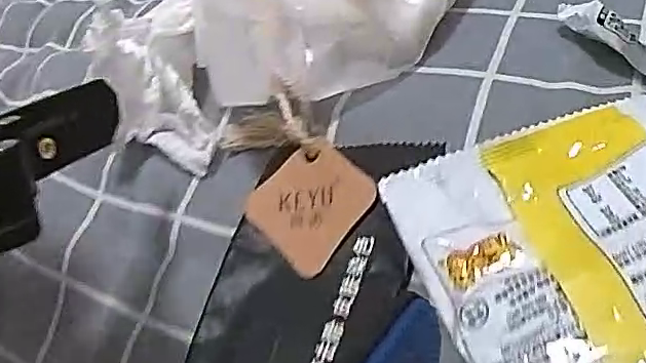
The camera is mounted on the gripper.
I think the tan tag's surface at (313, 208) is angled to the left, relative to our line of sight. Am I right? Yes.
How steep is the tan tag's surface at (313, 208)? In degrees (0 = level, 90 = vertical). 16 degrees.
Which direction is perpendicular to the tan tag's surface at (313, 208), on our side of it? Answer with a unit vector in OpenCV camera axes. [-0.39, -0.39, -0.83]
